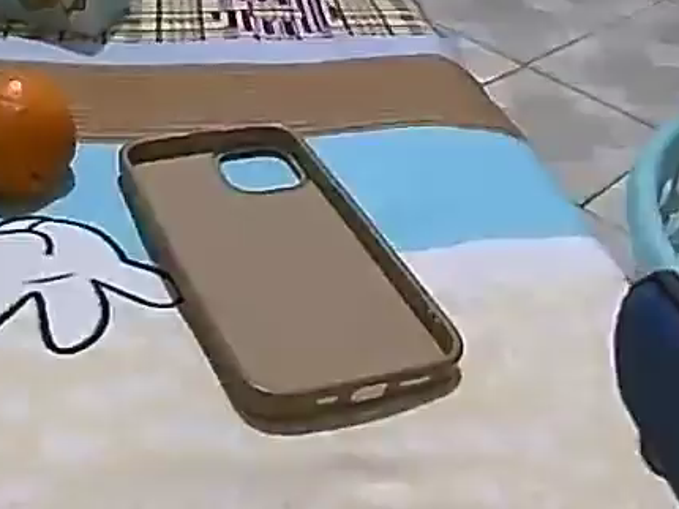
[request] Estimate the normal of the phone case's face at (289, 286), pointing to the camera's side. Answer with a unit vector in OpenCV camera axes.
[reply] x=0.15, y=-0.80, z=-0.57
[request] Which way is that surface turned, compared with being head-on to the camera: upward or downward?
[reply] Up.
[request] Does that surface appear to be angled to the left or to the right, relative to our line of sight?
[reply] Right.
